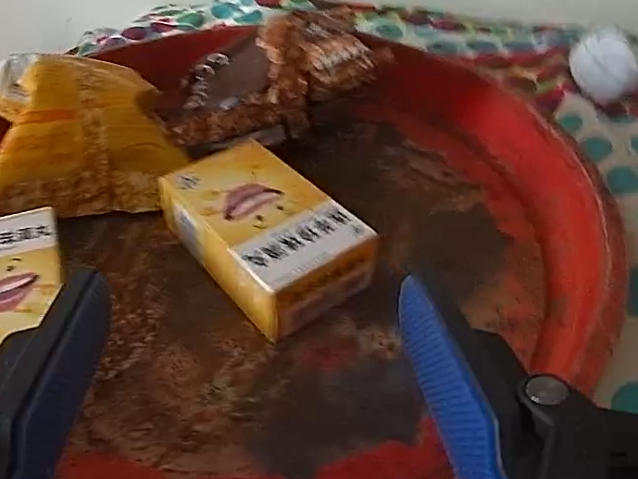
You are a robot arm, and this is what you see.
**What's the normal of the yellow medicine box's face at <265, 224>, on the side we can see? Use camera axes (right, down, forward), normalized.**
[0.01, -0.72, -0.69]

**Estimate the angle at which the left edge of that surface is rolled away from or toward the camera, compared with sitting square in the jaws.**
away by 4 degrees

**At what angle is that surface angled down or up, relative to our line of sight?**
up by 48 degrees

